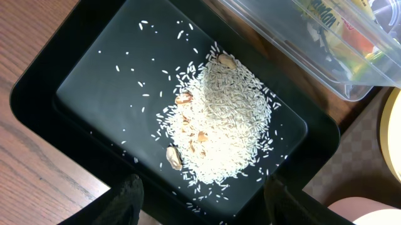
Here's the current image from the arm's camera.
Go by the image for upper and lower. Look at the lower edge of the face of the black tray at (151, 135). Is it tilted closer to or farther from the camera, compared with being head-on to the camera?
Farther from the camera.
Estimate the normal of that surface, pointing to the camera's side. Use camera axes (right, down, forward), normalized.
(0.04, 0.12, -0.99)
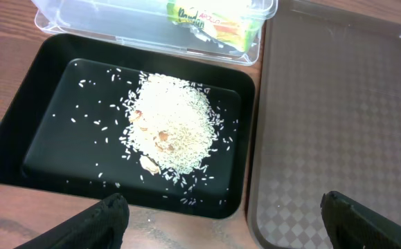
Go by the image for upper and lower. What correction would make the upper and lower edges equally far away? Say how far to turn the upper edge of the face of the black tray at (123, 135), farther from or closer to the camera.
Turn it closer to the camera by 16°.
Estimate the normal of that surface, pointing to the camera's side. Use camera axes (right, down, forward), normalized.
(0.05, -0.30, -0.95)
